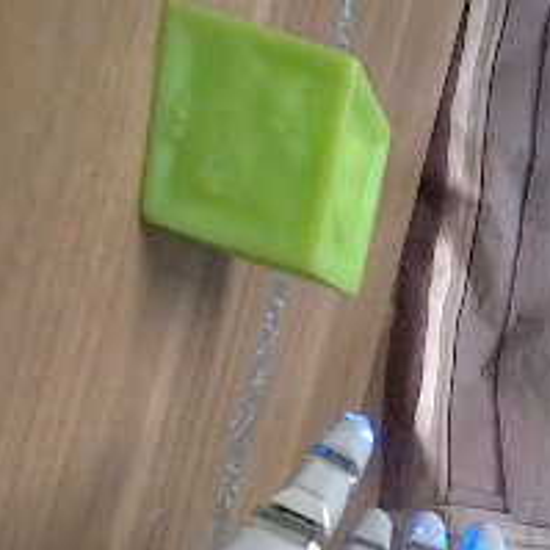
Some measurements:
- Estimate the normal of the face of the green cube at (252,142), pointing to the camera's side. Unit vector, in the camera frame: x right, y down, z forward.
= x=-0.31, y=-0.06, z=-0.95
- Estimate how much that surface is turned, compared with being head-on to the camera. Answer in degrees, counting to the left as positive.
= 20
